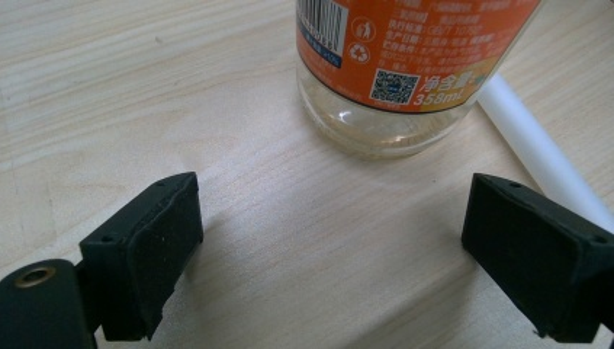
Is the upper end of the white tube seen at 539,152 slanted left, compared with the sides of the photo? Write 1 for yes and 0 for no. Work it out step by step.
Ends: upper 484,82; lower 605,234
Result: 1
